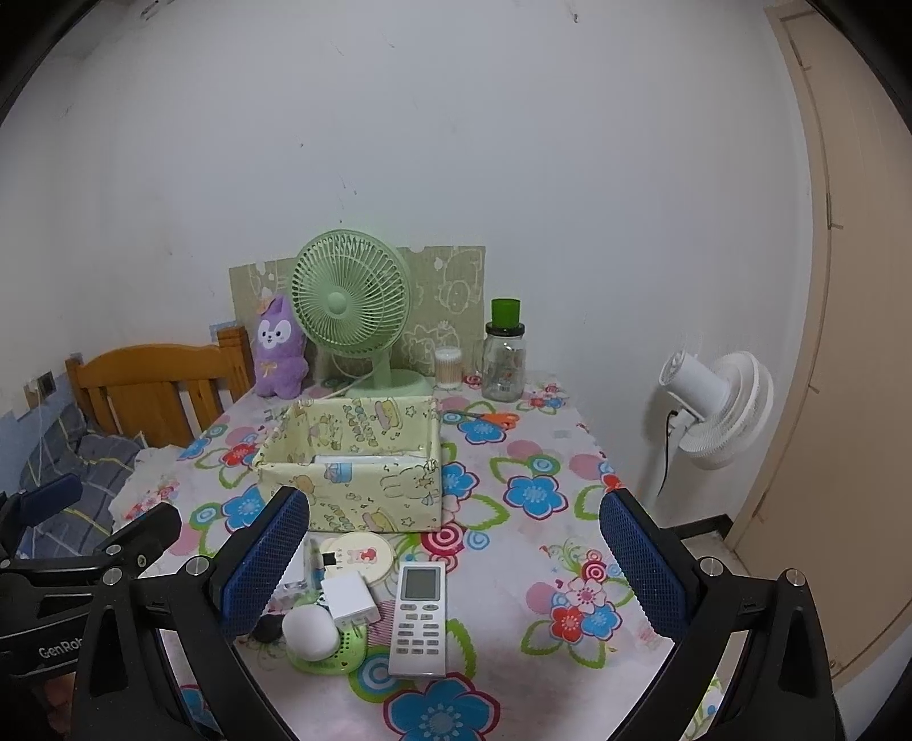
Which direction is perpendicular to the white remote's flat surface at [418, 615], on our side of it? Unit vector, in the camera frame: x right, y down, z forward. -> (-0.02, -0.94, -0.34)
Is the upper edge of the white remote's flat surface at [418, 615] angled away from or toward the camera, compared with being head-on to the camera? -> Away.
